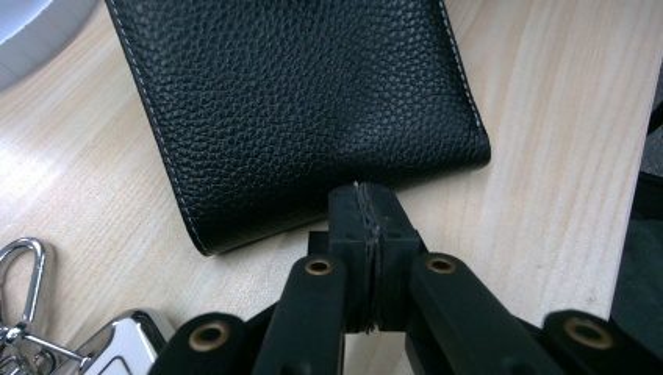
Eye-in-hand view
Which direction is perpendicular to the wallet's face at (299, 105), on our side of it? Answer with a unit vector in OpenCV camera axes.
[0.10, -0.04, -0.99]
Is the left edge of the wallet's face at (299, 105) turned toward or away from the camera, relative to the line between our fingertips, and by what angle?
6 degrees toward
